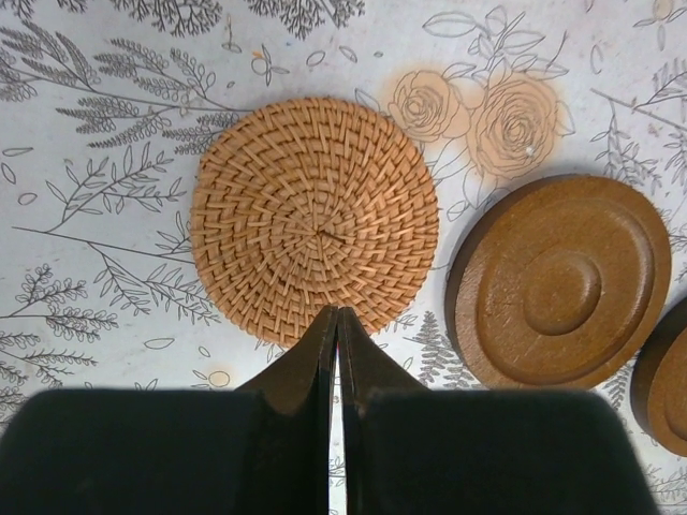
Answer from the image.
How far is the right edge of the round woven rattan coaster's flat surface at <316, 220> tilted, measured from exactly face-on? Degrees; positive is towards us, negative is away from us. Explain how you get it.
Normal (right, down, forward): [0.18, 0.25, -0.95]
Result: -7
